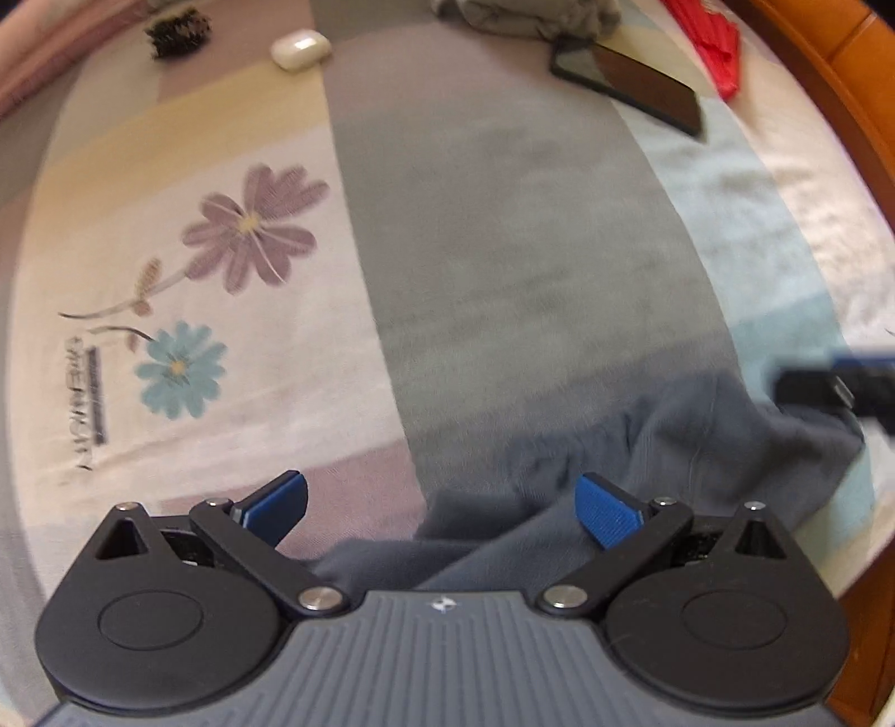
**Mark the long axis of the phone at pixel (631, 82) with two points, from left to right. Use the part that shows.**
(552, 48) and (705, 124)

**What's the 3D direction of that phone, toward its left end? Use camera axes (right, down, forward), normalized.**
(-0.94, -0.34, -0.02)

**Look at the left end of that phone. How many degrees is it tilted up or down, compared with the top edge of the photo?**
Up by 26 degrees

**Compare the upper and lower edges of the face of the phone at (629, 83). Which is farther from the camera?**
The upper edge

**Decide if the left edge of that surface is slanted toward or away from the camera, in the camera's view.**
Toward the camera

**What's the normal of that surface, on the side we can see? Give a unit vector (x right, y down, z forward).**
(0.09, -0.18, -0.98)

